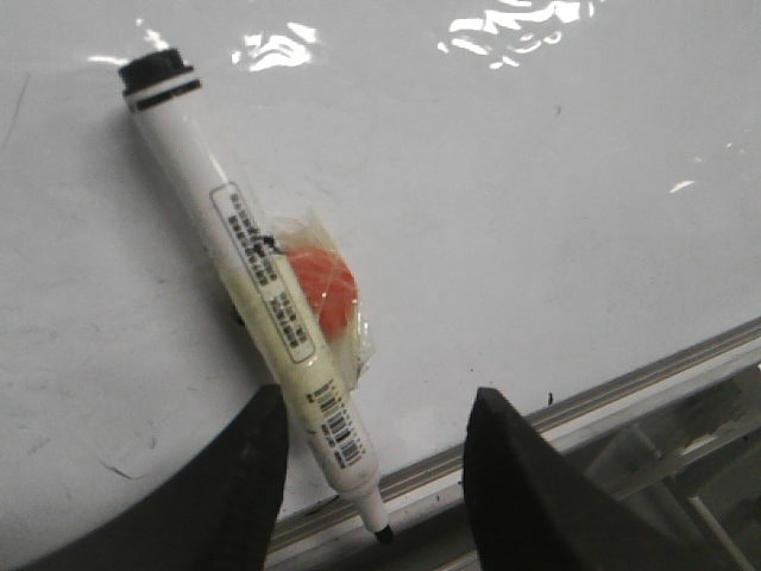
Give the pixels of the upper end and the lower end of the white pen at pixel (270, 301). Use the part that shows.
(145, 55) and (389, 541)
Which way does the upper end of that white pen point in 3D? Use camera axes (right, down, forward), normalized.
x=-0.36, y=-0.85, z=-0.38
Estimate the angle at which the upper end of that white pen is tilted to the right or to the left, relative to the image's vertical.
To the left by 27 degrees
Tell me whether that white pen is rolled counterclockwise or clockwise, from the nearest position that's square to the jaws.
Counterclockwise
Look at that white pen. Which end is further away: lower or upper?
The lower end
